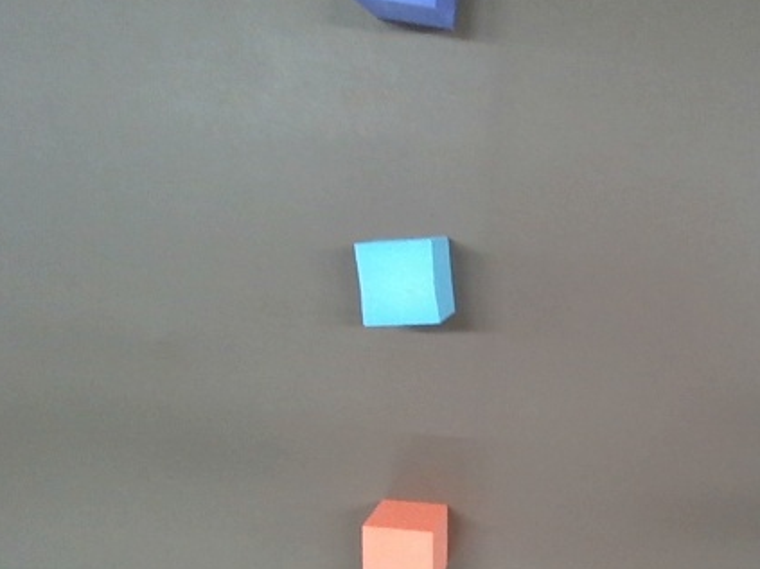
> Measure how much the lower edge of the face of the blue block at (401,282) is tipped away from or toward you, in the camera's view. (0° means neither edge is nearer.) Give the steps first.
Normal (right, down, forward): (-0.28, 0.09, -0.96)
Result: Away by 5°.
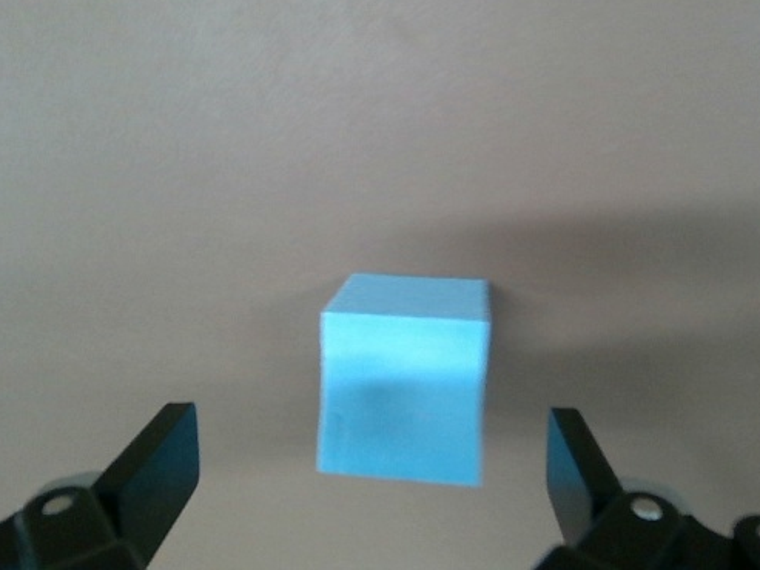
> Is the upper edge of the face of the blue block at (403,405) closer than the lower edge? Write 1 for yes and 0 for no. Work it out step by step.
Normal (right, down, forward): (-0.17, 0.14, -0.98)
Result: 1
